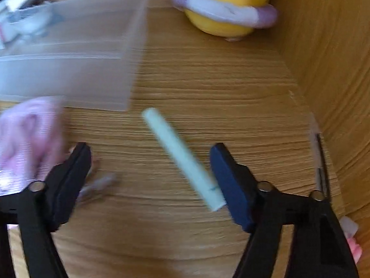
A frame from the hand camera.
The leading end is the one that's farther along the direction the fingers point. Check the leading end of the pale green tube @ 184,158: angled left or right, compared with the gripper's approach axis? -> left
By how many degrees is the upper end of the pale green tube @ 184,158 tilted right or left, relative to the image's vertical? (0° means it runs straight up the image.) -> 37° left
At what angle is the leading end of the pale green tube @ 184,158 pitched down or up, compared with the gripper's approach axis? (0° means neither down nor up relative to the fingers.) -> 28° up
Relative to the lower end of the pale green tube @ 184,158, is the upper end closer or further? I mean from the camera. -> further
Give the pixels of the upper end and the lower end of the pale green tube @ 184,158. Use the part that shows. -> 147,108 and 221,207
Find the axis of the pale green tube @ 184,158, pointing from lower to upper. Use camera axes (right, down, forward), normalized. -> [-0.57, -0.71, 0.41]
